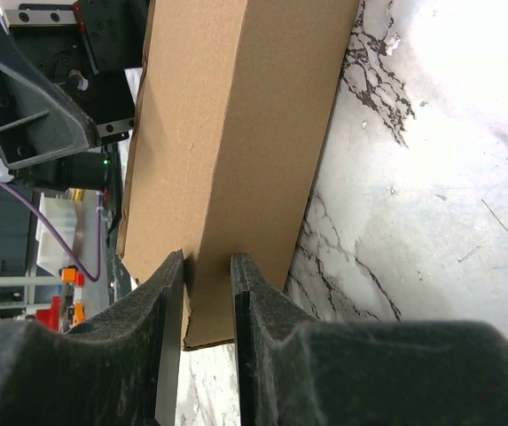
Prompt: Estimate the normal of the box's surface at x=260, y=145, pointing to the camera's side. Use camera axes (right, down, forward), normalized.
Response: (0.54, 0.28, -0.80)

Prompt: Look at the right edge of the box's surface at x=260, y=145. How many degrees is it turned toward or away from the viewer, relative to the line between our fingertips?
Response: Away from the viewer by 27°

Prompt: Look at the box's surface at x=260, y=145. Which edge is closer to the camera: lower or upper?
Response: The upper edge

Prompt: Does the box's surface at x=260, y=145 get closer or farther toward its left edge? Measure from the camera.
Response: Closer

